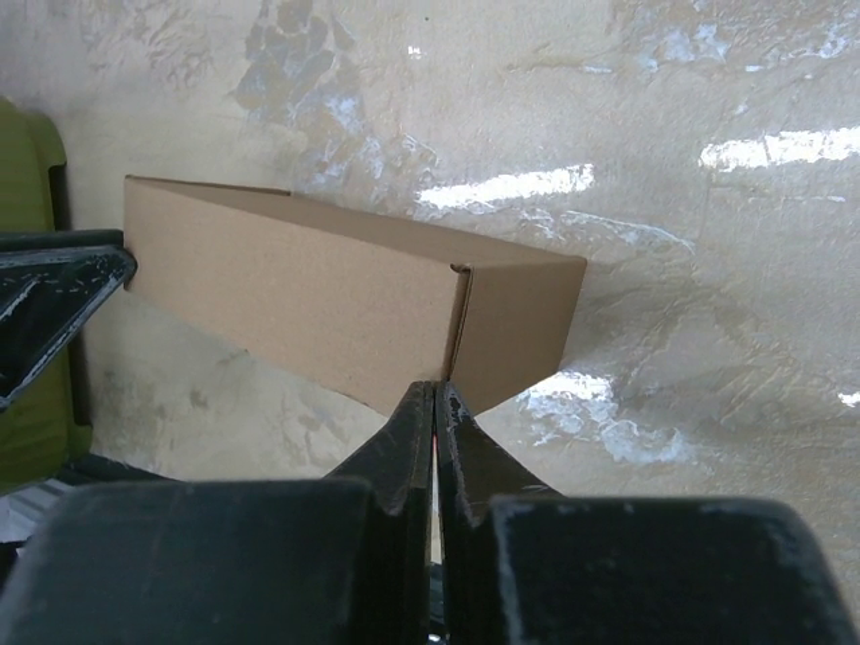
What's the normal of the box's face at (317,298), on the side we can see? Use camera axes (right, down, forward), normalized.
[-0.57, 0.10, -0.81]
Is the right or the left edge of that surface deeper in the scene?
the left edge
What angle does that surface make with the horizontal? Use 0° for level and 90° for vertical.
1°
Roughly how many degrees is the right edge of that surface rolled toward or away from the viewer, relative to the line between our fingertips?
toward the viewer by 34°
